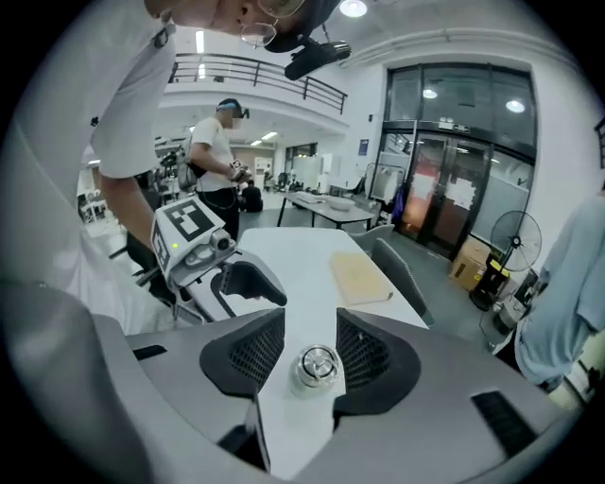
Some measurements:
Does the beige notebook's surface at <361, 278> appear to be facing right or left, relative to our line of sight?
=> Right
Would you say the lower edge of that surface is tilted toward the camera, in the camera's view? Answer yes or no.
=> Yes
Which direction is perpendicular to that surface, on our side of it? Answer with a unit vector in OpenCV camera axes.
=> x=0.11, y=-0.85, z=-0.52
